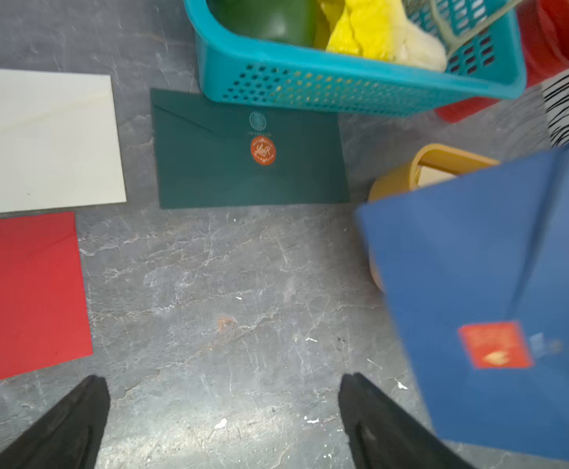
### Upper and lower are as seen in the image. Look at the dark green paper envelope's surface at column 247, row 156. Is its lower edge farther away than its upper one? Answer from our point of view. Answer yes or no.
No

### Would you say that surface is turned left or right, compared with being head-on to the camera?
Right

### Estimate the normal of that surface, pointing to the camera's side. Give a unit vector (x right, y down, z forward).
(0.52, -0.12, -0.85)

